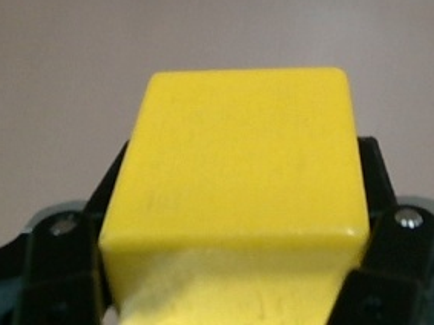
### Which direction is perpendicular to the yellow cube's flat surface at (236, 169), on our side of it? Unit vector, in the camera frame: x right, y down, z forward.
[-0.11, -0.75, -0.65]

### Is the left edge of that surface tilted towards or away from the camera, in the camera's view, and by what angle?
8° away from the camera

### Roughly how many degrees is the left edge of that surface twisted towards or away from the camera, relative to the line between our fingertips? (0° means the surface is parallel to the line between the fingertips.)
2° away from the camera

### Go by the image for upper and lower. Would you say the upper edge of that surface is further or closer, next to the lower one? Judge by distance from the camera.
Further

